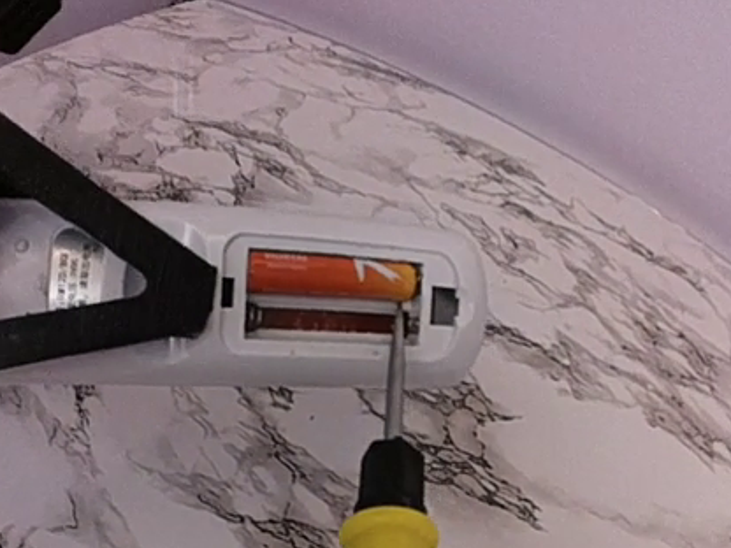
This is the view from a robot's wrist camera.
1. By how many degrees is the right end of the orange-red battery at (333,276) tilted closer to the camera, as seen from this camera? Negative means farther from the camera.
-16
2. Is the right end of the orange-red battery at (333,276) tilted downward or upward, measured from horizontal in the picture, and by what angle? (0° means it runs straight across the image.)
5° down
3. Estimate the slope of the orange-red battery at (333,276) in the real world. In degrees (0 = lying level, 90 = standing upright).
6°
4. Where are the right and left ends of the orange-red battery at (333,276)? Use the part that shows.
(418,285) and (247,269)
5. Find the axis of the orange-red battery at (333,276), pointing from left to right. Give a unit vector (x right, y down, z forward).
[0.94, 0.09, 0.32]
